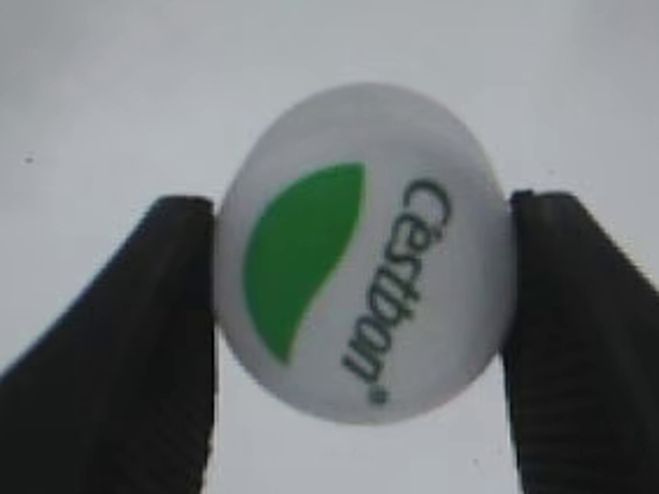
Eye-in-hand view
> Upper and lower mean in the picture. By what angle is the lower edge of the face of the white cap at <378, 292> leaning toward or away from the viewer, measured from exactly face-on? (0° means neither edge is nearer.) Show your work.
Normal (right, down, forward): (0.02, 0.32, -0.95)
Result: 21 degrees away.
